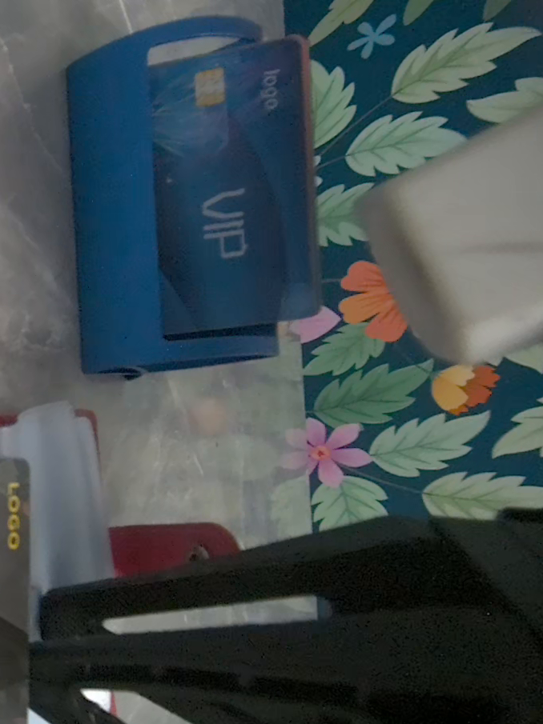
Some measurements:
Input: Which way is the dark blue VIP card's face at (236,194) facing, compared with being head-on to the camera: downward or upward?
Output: up
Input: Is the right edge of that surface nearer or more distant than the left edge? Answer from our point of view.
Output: more distant
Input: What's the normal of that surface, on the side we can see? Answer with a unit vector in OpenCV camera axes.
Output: [0.51, -0.11, -0.85]
